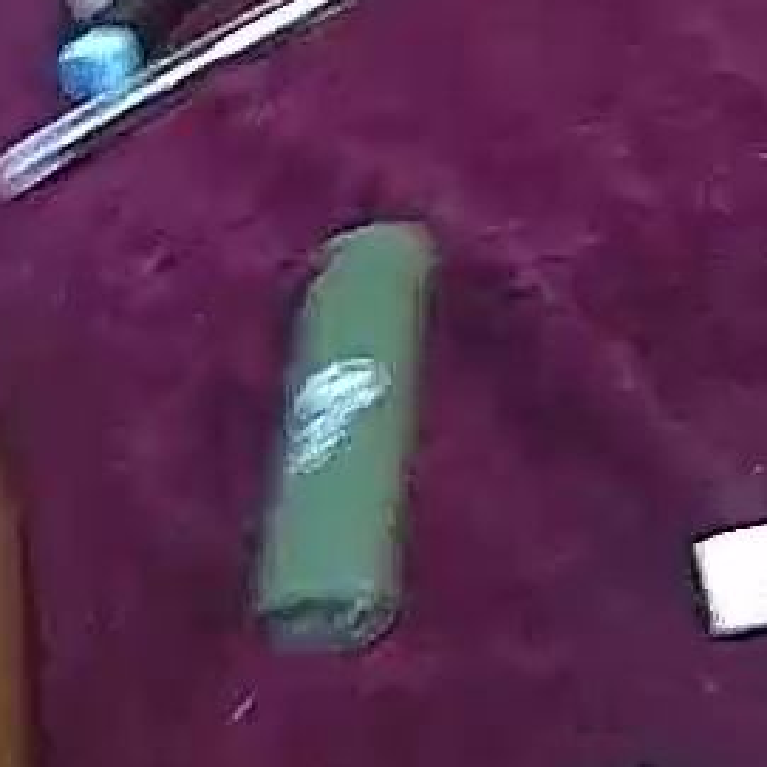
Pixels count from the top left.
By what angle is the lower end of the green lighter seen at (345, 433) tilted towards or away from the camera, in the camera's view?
42 degrees towards the camera
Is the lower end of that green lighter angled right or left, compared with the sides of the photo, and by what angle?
7 degrees left
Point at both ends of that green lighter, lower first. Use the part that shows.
(322, 648) and (376, 220)
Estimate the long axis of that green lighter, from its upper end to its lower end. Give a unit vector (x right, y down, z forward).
(-0.08, 0.73, -0.68)
